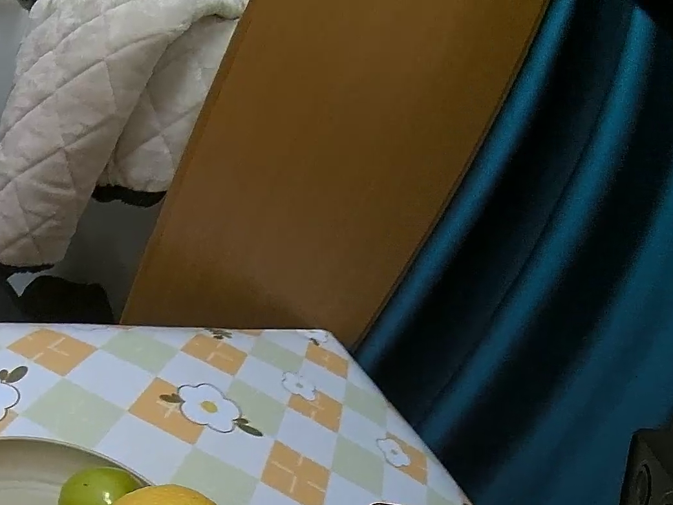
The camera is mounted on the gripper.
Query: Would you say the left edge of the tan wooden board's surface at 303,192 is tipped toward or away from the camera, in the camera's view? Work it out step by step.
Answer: Normal (right, down, forward): x=0.21, y=0.38, z=-0.90
Result: toward the camera
